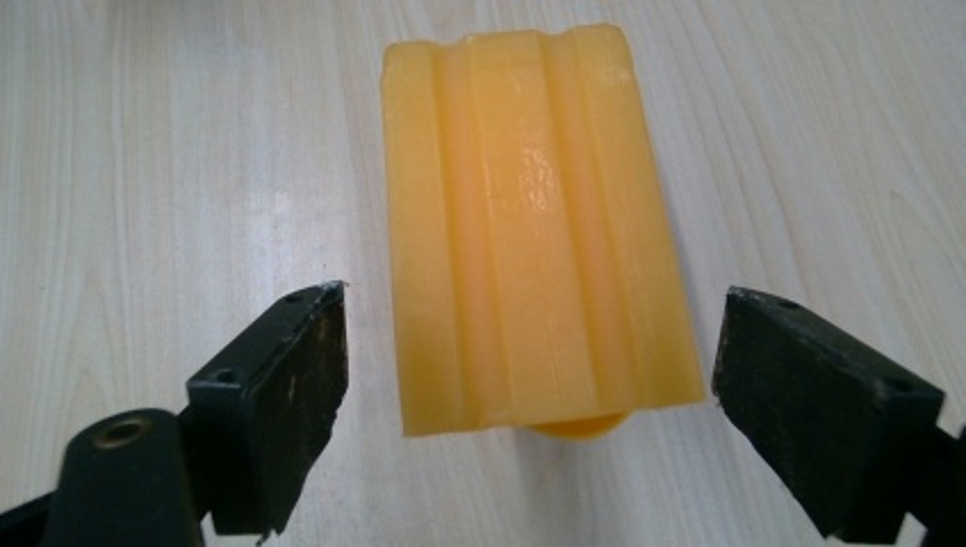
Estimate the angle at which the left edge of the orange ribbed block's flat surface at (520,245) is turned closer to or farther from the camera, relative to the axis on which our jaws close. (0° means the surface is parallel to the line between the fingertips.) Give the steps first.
Normal (right, down, forward): (-0.01, -0.23, -0.97)
Line between the fingertips: (1.00, 0.01, 0.01)
Result: farther from the camera by 1°
